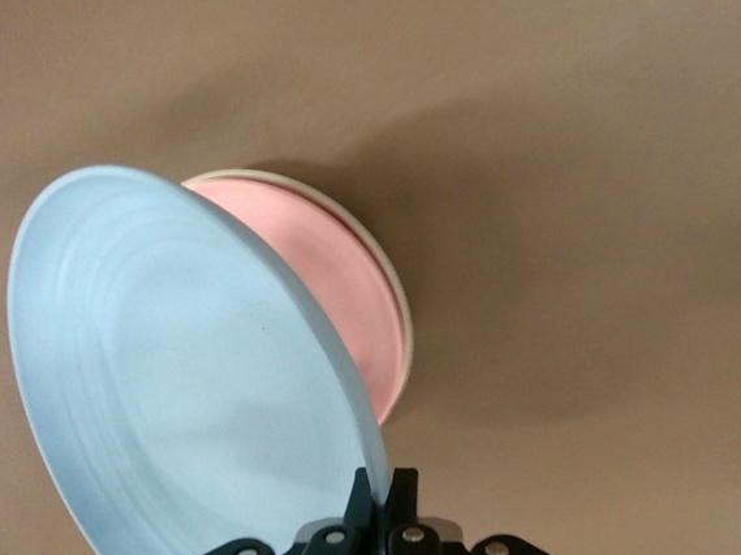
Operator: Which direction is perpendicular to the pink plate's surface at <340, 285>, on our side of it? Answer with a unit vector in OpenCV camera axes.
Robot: (-0.34, 0.30, -0.89)
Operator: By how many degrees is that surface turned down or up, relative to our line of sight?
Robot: Down by 20 deg.
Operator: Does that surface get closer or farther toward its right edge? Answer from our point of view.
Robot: Closer.
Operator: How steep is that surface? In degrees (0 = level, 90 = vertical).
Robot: 3 deg.
